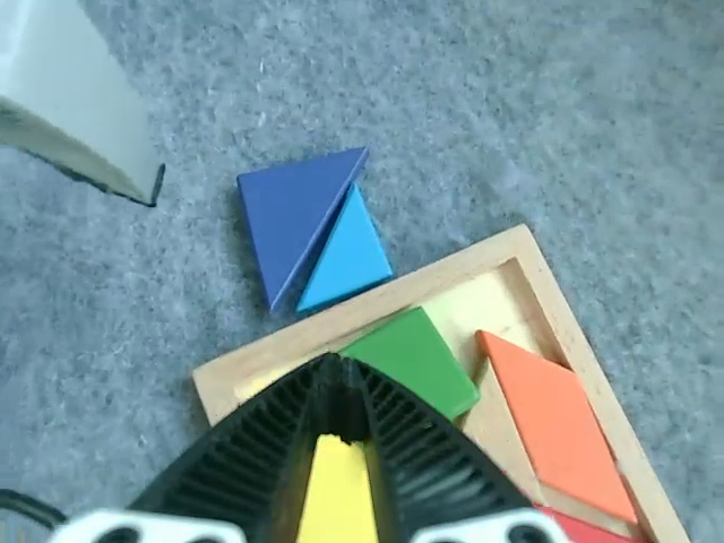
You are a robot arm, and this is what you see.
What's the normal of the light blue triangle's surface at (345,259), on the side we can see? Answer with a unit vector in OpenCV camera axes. (0.13, -0.20, -0.97)
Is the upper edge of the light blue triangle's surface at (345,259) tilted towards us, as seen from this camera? no
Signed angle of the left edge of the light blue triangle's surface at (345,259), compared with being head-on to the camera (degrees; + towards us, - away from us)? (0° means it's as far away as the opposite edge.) 6
